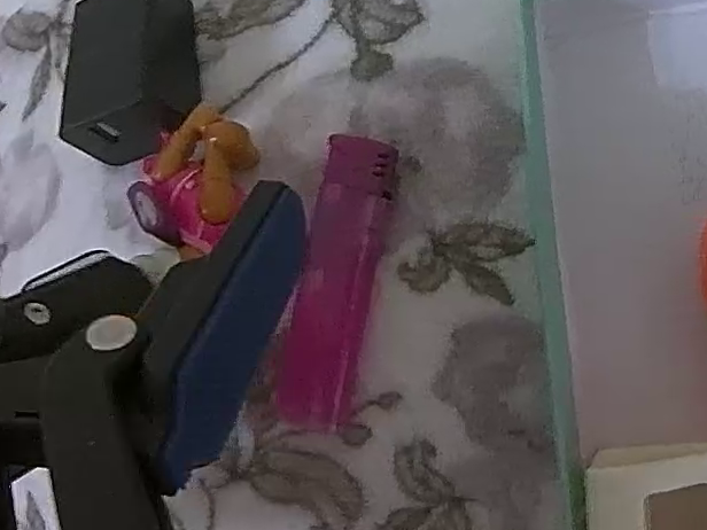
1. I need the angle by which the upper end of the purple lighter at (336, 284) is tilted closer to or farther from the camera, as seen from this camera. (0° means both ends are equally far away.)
3 degrees closer to the camera
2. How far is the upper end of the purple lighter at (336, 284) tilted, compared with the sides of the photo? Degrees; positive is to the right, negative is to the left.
13
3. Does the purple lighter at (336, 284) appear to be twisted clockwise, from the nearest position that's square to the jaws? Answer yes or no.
yes
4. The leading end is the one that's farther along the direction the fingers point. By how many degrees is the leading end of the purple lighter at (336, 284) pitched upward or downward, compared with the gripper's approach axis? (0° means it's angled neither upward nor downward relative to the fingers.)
52 degrees upward
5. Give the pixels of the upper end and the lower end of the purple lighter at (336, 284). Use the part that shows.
(371, 138) and (304, 428)
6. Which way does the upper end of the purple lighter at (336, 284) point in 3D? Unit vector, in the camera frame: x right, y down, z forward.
[0.24, -0.97, -0.02]
